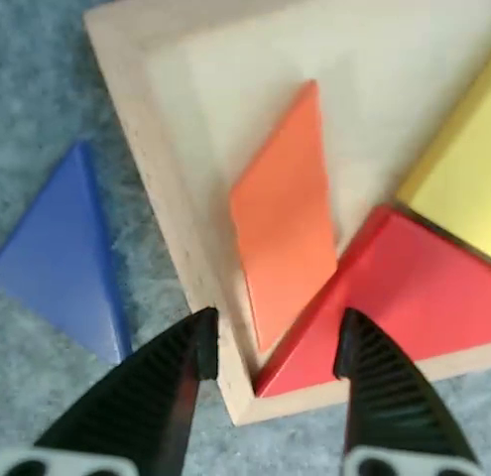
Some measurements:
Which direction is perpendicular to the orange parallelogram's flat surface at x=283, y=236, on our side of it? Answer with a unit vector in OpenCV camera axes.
x=0.06, y=0.32, z=-0.94
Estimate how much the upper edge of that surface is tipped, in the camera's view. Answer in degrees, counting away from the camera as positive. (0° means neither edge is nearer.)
-19
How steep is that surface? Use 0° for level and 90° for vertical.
3 degrees
